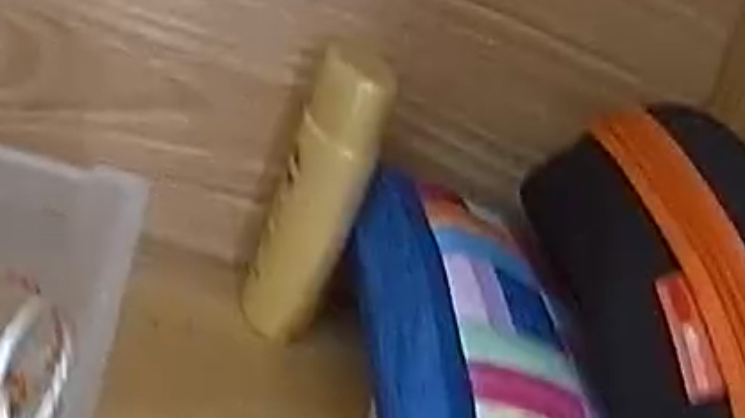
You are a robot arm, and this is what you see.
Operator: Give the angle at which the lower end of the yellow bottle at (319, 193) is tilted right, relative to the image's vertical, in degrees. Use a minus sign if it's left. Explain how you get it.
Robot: Ends: lower (263, 335); upper (368, 49)
Result: -20
